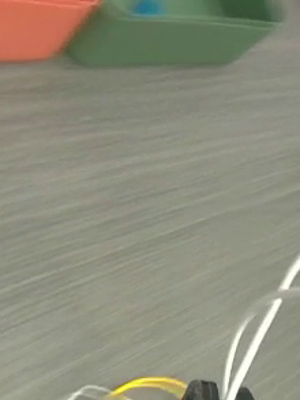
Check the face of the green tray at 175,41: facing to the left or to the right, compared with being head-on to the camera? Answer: right
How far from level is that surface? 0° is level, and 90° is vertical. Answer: 89°
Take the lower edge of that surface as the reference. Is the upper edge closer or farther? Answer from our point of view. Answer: closer
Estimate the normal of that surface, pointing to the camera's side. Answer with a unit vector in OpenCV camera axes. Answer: x=0.37, y=0.92, z=-0.15
